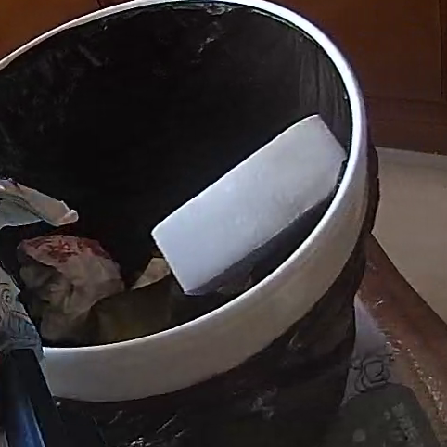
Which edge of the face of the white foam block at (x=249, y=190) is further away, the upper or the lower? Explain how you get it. Normal (right, down, forward): (-0.24, -0.12, -0.96)
Result: the upper edge
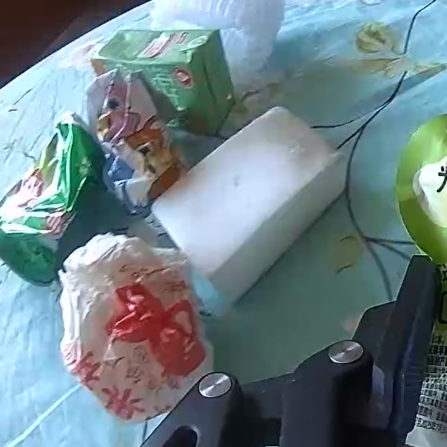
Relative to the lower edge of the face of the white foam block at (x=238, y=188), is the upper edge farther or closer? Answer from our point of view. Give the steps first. Normal (right, down, forward): (-0.32, -0.50, -0.80)
Result: farther
